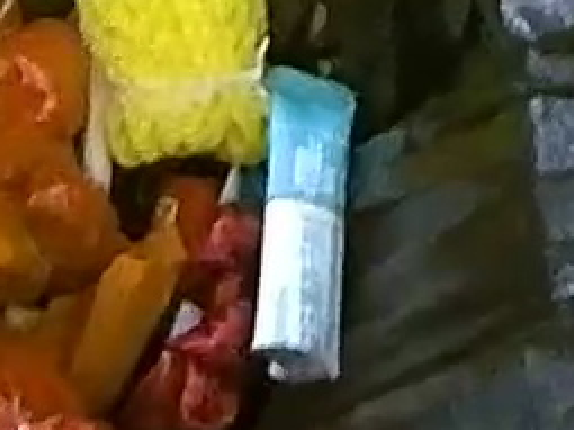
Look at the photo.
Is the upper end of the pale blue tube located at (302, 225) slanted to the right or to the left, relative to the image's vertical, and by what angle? Right by 3 degrees.
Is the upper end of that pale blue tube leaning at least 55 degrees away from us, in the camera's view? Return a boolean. False
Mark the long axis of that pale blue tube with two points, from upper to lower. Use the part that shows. (311, 67) and (294, 382)
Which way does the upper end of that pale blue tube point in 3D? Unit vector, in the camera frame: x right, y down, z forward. x=0.05, y=-0.76, z=0.65
